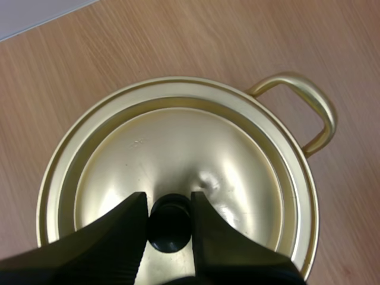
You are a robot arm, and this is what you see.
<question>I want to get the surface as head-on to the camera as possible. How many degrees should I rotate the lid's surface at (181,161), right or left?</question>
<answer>Turn it 6° right</answer>
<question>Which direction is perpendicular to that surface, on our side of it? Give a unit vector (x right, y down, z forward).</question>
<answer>(-0.07, -0.05, -1.00)</answer>
